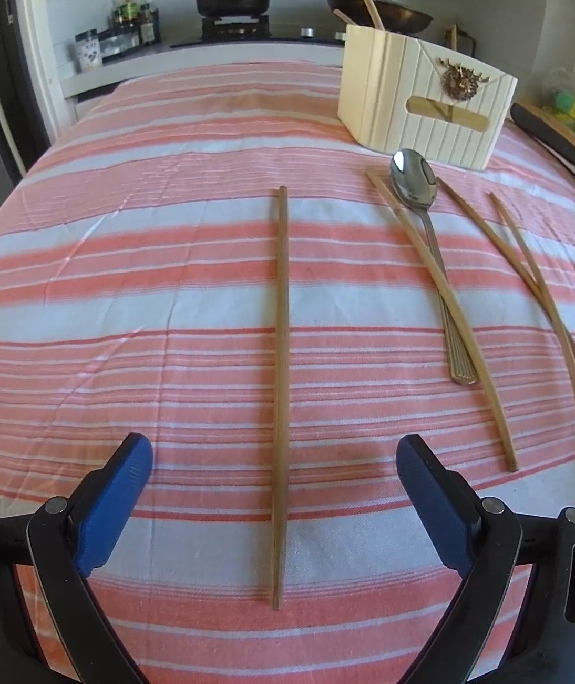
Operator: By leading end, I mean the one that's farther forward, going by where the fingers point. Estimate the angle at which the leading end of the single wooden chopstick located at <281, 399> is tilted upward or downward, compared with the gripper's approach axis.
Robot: 43° up
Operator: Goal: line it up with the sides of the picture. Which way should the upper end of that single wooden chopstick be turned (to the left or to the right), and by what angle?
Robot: turn it 1° left
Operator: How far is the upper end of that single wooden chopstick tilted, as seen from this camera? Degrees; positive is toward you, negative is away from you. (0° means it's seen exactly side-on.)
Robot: -36
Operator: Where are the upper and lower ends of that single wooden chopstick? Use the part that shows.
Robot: <282, 185> and <277, 609>
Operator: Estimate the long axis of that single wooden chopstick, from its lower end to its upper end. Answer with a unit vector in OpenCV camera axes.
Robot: (0.00, -0.84, 0.54)
